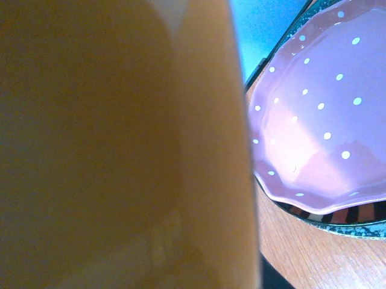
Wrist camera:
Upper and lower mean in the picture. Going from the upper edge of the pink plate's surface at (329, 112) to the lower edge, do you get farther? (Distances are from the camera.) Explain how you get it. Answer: Normal (right, down, forward): (-0.87, -0.27, -0.41)
Result: No.
